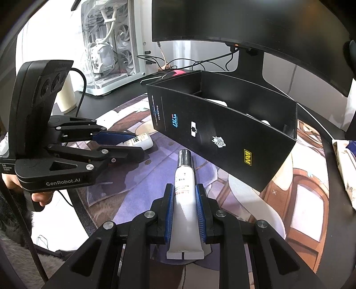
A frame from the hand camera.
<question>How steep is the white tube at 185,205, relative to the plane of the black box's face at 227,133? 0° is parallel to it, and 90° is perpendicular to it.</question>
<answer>49°</answer>
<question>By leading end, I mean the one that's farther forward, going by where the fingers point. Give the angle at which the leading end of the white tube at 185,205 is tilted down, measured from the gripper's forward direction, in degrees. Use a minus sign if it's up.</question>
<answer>-30</answer>
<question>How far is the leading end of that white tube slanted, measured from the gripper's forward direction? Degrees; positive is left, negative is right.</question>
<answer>0</answer>
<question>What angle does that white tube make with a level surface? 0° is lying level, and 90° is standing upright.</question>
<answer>2°</answer>
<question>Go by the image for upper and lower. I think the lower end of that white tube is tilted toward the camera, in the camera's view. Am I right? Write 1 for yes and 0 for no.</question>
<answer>1</answer>
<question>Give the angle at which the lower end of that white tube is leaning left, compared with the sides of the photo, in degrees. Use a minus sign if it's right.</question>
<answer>0</answer>
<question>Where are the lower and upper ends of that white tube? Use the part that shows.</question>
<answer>184,259 and 185,149</answer>
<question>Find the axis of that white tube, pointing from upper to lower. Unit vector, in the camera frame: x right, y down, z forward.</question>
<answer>x=-0.04, y=0.64, z=-0.76</answer>
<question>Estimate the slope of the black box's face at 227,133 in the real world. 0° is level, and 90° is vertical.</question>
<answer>89°</answer>
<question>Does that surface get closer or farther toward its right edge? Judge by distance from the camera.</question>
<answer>closer</answer>
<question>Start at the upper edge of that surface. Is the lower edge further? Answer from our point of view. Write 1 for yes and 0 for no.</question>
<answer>1</answer>
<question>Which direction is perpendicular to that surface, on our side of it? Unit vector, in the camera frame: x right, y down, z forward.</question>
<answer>x=-0.68, y=0.51, z=-0.52</answer>
